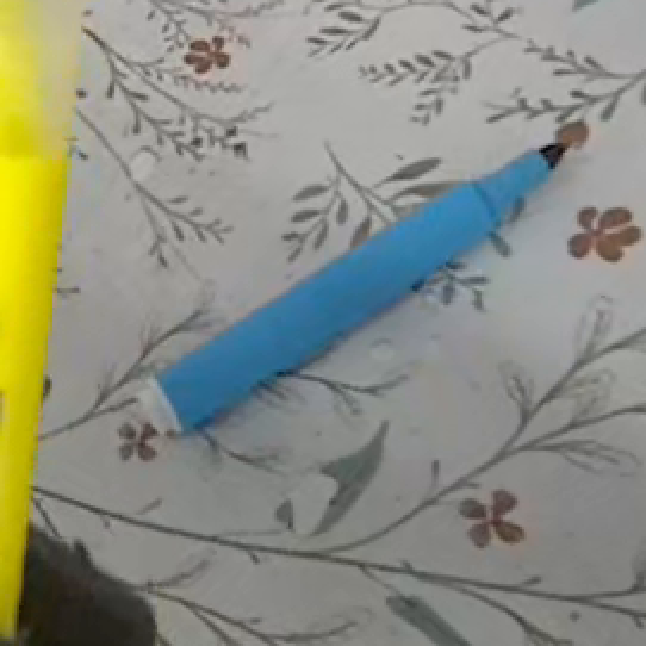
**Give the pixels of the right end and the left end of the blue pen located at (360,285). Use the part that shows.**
(566,153) and (166,408)

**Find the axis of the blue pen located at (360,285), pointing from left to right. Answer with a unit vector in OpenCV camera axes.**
[0.83, -0.52, 0.22]

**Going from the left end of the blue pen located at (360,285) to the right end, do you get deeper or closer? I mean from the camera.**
Deeper

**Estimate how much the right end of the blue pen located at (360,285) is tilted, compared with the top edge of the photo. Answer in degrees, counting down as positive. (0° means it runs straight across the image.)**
-33

